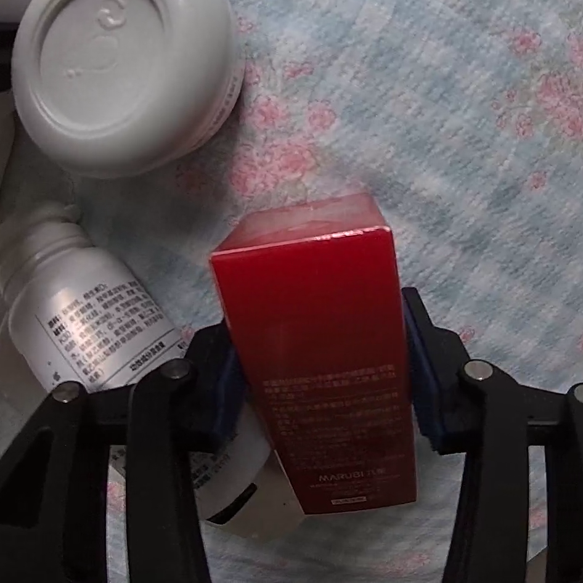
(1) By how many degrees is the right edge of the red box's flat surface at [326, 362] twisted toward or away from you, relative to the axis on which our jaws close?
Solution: 0°
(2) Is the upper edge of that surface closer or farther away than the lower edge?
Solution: closer
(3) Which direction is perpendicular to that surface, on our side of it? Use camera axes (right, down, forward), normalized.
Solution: x=-0.08, y=0.43, z=-0.90
